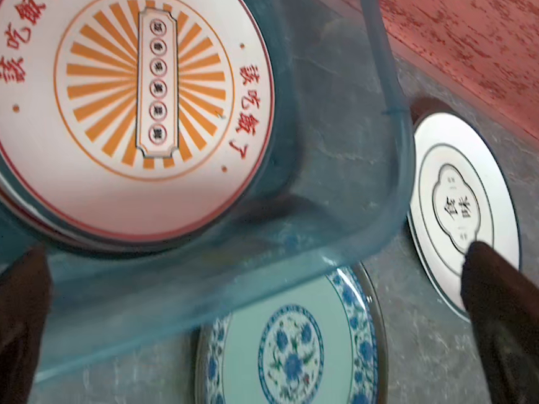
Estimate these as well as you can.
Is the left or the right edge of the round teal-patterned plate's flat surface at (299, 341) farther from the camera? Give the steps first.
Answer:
Normal (right, down, forward): [0.58, -0.07, -0.81]
Result: Right
